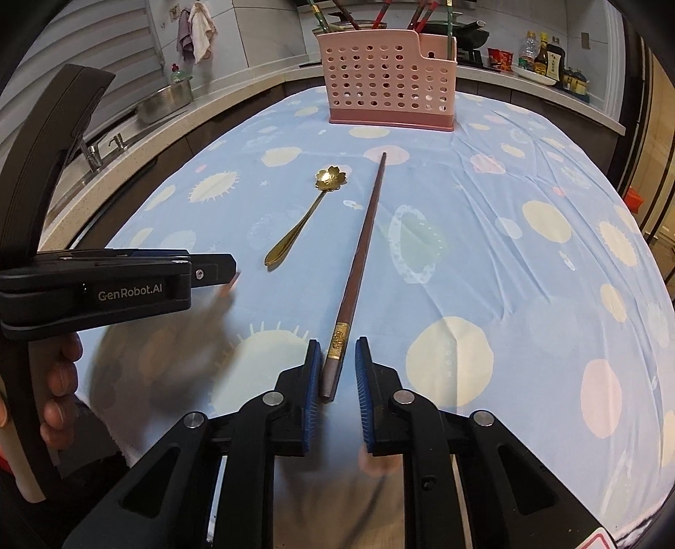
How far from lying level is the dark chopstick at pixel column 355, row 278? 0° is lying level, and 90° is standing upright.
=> 1 degree
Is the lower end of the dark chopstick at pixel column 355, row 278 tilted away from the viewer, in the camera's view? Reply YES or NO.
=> NO
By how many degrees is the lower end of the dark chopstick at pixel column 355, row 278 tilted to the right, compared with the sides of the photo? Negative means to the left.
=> -14
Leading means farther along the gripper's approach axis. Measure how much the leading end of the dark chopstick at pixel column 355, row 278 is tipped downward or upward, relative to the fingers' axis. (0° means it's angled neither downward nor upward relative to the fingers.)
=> 38 degrees upward
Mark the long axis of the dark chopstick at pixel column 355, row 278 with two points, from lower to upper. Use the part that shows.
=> column 323, row 402 and column 384, row 153
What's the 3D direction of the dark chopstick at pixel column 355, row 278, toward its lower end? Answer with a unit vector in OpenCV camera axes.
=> x=-0.23, y=0.76, z=-0.61
